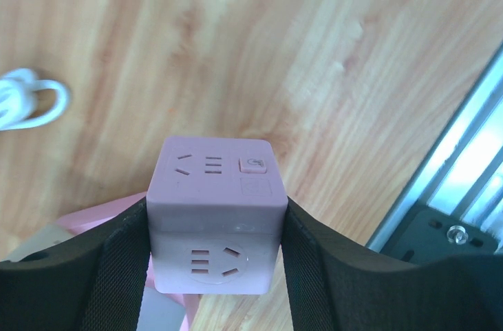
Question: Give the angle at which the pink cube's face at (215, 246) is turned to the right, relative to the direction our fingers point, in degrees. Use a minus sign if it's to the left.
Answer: 1

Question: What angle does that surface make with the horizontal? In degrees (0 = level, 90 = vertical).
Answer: 14 degrees

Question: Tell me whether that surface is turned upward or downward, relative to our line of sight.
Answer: Down

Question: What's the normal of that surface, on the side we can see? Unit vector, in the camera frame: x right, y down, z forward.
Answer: (0.08, 0.47, -0.88)

